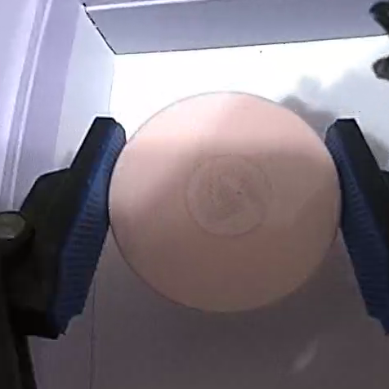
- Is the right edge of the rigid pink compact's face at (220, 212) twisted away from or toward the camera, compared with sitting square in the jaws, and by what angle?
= 7 deg toward the camera
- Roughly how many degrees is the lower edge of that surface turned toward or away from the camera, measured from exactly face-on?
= 6 deg toward the camera
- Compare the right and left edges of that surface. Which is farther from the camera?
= the left edge
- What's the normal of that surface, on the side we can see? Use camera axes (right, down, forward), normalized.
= x=-0.19, y=-0.15, z=-0.97
